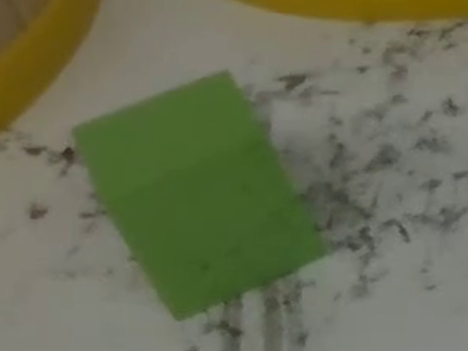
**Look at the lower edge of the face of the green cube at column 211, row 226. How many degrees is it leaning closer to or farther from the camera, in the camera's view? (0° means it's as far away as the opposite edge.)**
26° farther from the camera.

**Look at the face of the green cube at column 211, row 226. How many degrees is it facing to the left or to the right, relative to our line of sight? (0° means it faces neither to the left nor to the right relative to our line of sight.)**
8° to the right.

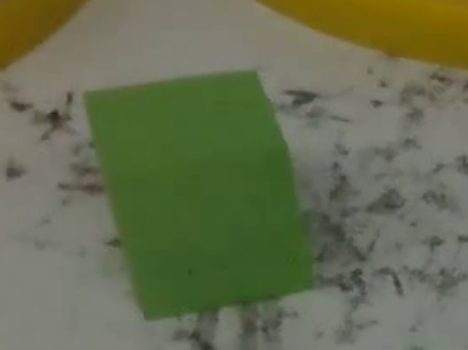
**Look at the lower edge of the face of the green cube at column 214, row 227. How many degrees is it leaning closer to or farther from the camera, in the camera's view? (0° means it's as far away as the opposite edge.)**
31° farther from the camera.

